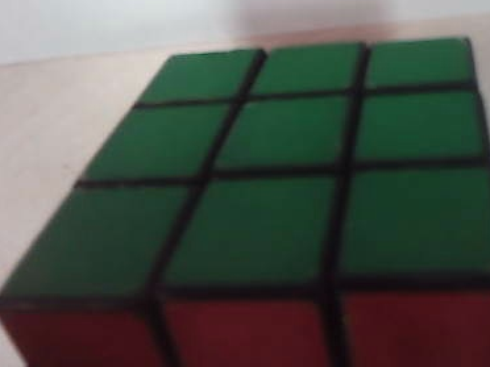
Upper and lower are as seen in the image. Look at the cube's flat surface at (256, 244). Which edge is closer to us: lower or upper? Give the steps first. Normal (right, down, forward): (-0.26, -0.76, -0.60)
Result: Lower.
